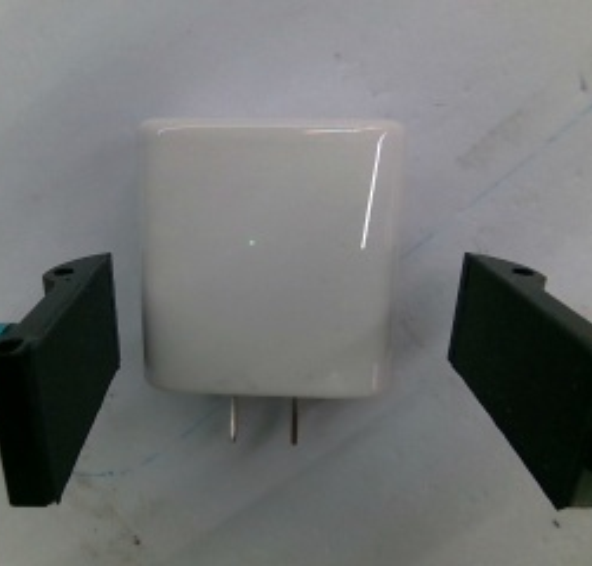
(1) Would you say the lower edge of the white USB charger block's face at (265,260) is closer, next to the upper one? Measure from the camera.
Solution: nope
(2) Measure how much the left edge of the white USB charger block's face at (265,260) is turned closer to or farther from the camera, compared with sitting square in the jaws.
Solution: 5° farther from the camera
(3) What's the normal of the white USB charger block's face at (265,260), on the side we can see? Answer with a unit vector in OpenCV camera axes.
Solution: [0.02, 0.19, -0.98]
